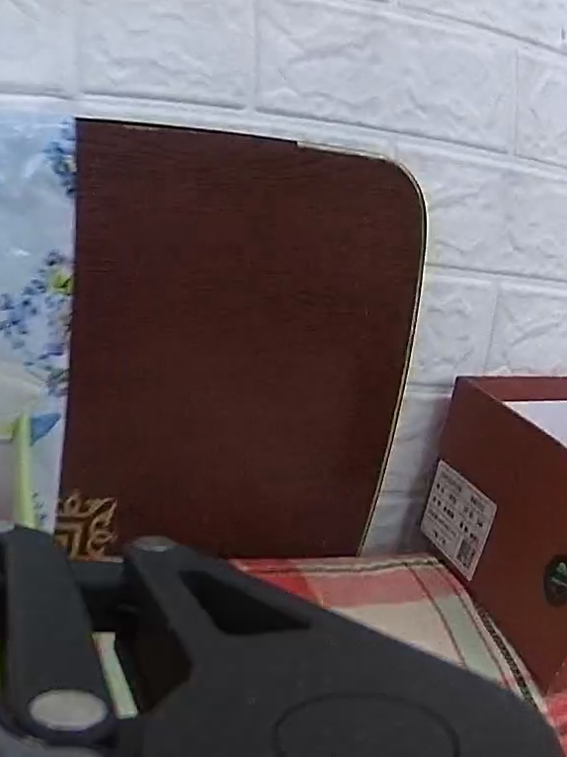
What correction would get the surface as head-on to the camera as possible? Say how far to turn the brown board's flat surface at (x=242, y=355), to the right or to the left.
turn it to the left by 18°
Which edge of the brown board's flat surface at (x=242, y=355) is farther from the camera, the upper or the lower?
the lower edge
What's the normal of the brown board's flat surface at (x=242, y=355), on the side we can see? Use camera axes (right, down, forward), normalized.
[0.35, 0.30, -0.89]
